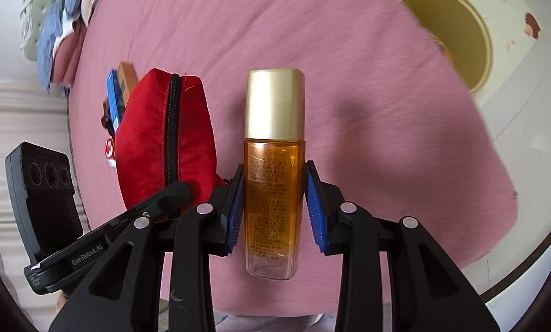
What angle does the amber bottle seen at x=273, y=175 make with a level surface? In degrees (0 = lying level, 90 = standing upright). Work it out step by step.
Ends: lower x=272, y=280; upper x=274, y=68
Axis, upper to lower (right, down, forward): x=-0.01, y=0.98, z=0.19
Up: x=-0.46, y=0.17, z=-0.87
Result: 0 degrees.

